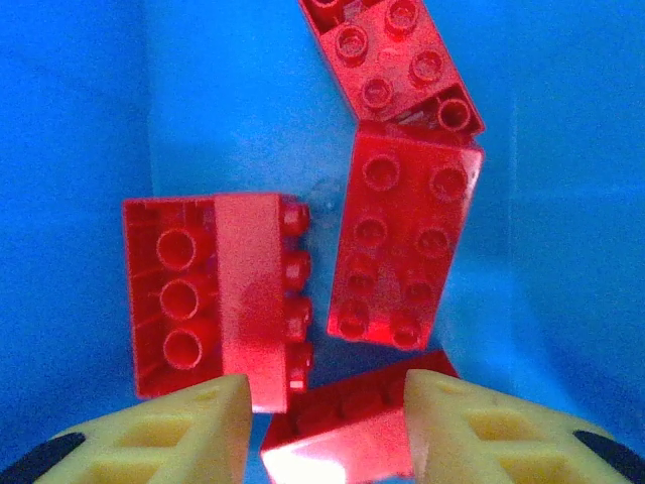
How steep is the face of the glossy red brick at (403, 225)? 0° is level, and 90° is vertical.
20 degrees

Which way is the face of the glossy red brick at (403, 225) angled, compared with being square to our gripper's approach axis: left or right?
Left

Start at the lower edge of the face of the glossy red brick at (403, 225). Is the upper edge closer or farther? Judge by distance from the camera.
Closer

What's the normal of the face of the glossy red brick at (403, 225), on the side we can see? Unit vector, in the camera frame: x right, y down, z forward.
(-0.18, 0.41, -0.89)

